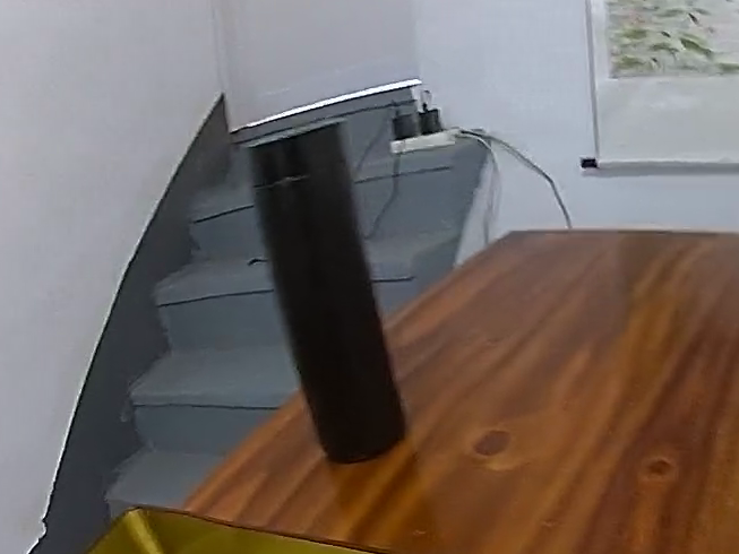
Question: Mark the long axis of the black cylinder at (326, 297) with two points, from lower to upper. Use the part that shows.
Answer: (372, 458) and (294, 134)

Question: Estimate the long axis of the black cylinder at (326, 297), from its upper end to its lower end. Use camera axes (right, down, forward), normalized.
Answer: x=0.23, y=0.94, z=0.26

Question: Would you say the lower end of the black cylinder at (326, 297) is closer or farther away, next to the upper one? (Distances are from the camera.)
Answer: Farther away.

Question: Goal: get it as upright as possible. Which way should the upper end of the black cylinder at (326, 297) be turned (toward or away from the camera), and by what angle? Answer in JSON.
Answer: {"turn": "toward", "degrees": 1}

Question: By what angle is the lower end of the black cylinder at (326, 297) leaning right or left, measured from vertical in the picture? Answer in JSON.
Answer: {"direction": "right", "degrees": 14}

